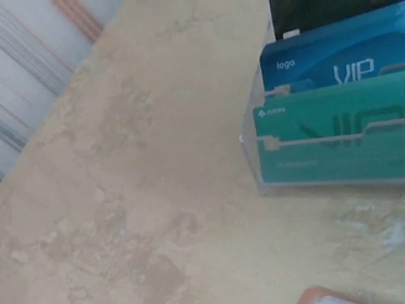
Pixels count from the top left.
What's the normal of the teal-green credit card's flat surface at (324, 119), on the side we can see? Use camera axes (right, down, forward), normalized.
x=-0.58, y=0.21, z=-0.79
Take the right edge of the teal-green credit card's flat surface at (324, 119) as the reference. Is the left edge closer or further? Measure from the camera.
Further
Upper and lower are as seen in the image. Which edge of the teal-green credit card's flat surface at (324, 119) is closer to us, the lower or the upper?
The upper edge
